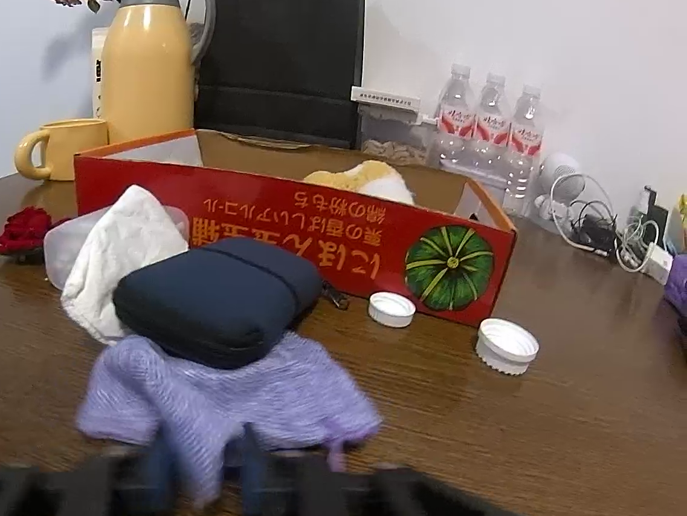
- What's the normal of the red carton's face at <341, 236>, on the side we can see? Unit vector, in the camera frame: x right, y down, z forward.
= [-0.14, 0.36, -0.92]
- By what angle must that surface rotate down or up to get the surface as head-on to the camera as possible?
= Turn it up by 19 degrees
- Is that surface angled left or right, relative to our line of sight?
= Left
